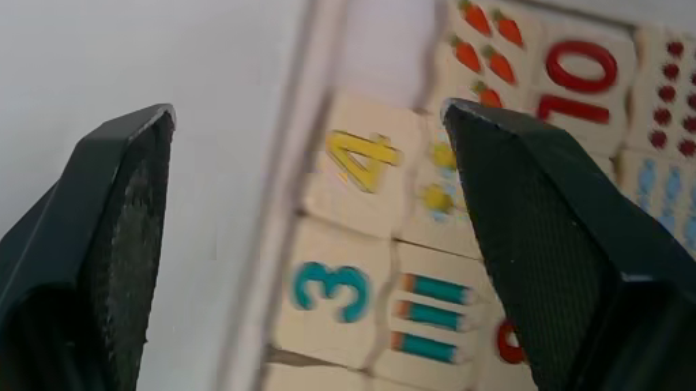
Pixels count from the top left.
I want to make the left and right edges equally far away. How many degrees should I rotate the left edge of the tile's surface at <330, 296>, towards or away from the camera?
Turn it 7 degrees away from the camera.

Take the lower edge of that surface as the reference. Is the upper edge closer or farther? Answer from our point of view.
Closer.

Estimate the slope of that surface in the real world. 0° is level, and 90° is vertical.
1 degree.

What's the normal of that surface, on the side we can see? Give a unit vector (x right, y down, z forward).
x=0.15, y=0.10, z=-0.98

